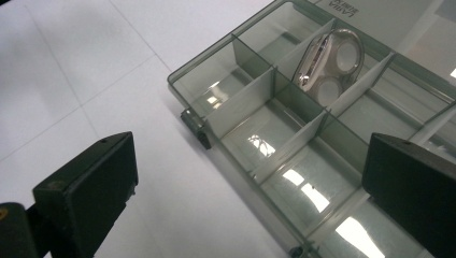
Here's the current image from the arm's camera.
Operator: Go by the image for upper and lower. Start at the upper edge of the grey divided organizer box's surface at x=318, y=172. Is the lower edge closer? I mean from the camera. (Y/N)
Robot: Y
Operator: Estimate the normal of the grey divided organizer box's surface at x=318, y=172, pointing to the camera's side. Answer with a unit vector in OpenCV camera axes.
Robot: x=-0.16, y=-0.40, z=-0.90
